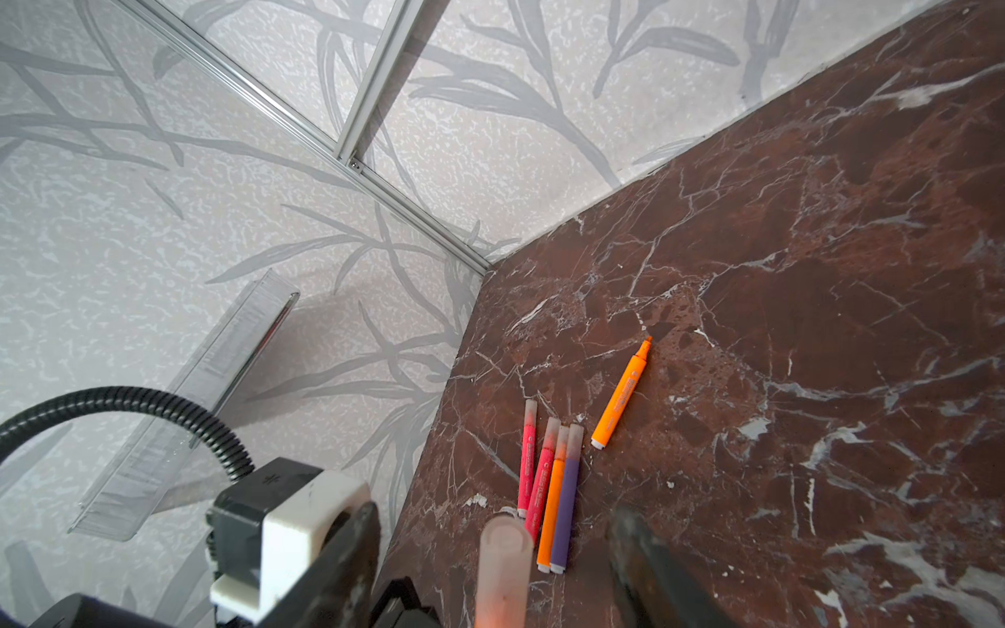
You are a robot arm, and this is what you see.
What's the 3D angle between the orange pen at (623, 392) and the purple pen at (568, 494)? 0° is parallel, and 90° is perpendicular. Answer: 27 degrees
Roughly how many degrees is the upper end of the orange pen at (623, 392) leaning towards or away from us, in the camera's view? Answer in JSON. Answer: {"direction": "away", "degrees": 8}
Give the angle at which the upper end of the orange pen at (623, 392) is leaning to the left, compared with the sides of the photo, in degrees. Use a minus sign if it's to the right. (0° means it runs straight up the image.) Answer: -27
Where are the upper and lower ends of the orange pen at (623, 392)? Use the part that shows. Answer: (651, 336) and (595, 447)
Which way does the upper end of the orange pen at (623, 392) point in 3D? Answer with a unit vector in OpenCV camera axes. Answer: (0.51, -0.85, 0.15)
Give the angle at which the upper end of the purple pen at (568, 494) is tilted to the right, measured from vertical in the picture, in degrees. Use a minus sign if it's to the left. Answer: 8
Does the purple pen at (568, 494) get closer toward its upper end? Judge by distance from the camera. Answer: No
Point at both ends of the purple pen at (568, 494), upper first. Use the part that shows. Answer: (577, 424) and (557, 573)
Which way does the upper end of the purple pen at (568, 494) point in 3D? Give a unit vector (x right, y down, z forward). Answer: (0.25, -0.82, 0.52)
